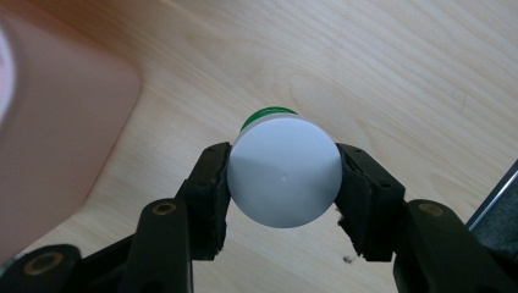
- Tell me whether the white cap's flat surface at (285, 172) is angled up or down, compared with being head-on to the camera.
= Down
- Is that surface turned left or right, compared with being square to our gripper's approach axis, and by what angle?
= 0°
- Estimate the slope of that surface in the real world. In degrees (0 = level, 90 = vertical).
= 1°
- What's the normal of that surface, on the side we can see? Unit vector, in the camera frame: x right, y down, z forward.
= [0.01, 0.19, -0.98]
